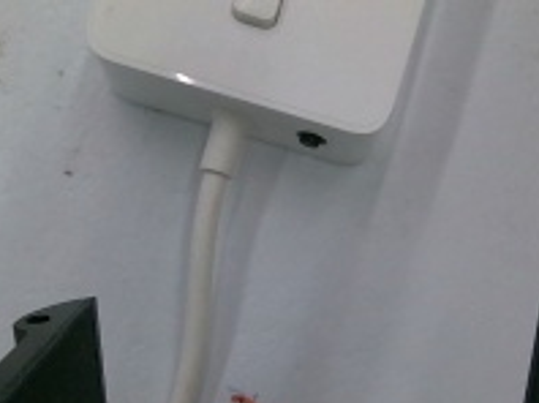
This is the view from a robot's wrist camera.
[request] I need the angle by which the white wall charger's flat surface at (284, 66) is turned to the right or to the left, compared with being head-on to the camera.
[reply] 3 degrees to the right
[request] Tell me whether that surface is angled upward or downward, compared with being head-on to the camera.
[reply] Upward
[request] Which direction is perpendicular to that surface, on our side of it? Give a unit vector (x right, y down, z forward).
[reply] [0.02, -0.19, -0.98]
